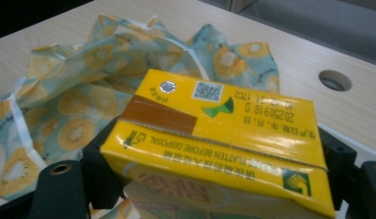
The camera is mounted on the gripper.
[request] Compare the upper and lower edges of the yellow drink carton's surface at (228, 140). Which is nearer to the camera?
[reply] The lower edge.
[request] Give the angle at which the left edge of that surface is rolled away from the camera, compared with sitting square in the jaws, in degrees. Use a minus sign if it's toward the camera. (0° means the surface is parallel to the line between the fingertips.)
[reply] 0
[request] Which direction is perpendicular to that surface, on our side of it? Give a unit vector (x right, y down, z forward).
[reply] x=0.00, y=-0.62, z=-0.79
